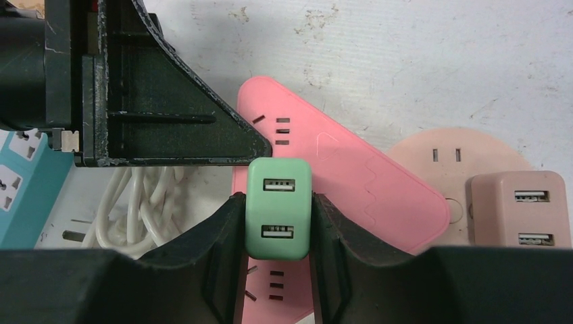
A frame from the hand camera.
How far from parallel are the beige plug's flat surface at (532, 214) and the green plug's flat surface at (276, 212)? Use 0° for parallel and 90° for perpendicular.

10 deg

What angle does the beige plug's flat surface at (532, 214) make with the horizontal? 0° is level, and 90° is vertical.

2 deg

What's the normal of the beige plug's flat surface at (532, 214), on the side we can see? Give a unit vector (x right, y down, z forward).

[-0.21, -0.13, -0.97]

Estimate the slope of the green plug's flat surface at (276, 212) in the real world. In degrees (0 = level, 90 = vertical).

13 deg

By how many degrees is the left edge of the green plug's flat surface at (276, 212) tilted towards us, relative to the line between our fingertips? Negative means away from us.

-3

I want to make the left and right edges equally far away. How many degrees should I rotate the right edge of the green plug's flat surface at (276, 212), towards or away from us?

turn it 4 deg away from us

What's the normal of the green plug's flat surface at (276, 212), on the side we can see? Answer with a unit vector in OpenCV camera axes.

[-0.03, -0.10, -0.99]

